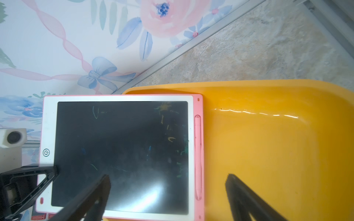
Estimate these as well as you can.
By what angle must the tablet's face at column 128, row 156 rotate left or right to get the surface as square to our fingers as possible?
Turn it 4 degrees right.

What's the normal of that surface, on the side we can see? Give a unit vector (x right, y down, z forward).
[-0.01, -0.06, -1.00]

